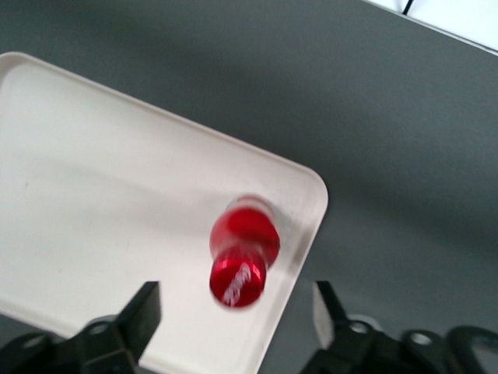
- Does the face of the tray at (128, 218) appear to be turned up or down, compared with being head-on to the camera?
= Down.
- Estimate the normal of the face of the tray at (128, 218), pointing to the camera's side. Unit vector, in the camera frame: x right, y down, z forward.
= x=0.01, y=0.08, z=-1.00
